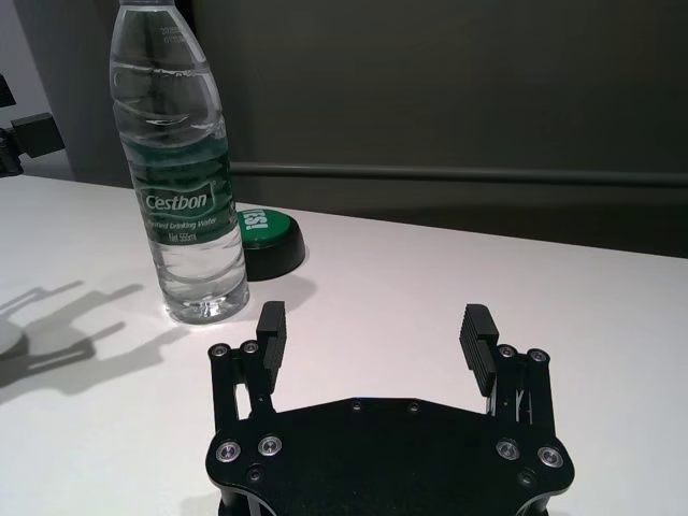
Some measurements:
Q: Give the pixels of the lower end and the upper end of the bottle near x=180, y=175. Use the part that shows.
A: x=212, y=321 and x=142, y=0
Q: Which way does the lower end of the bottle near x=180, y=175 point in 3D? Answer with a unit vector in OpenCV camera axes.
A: x=0.02, y=0.87, z=0.49
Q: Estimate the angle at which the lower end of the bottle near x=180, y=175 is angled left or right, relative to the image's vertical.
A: Right by 12°
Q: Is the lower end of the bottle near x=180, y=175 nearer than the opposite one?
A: No
